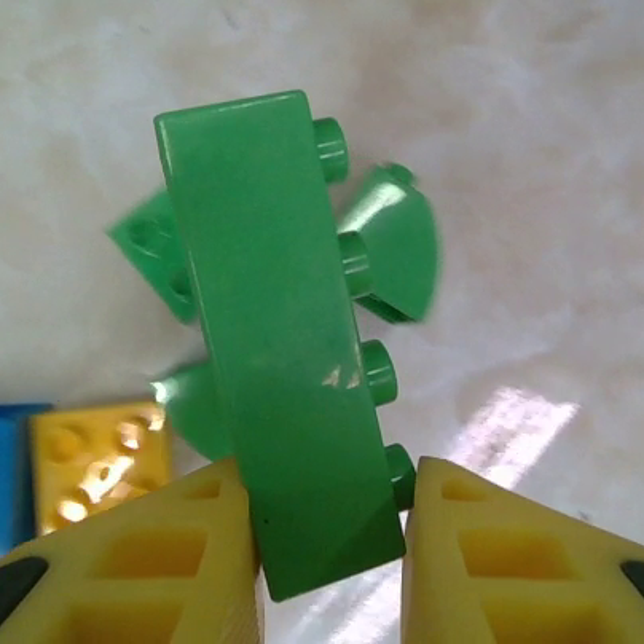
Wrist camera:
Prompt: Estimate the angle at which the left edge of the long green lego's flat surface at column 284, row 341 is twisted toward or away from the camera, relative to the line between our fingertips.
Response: 10° toward.

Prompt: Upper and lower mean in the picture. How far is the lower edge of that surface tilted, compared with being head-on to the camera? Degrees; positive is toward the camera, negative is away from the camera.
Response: -7

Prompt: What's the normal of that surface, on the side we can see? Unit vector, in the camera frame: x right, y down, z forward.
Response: (0.15, 0.09, -0.98)

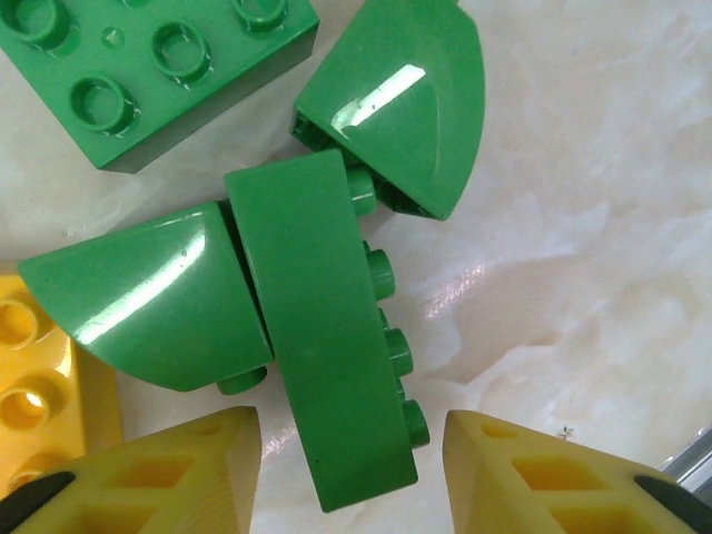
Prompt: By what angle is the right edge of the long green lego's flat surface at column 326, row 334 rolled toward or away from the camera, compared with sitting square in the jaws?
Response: 9° away.

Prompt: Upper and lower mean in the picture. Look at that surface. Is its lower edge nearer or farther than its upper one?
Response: Farther.

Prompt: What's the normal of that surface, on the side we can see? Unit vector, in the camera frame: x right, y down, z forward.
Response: (0.16, 0.17, -0.97)

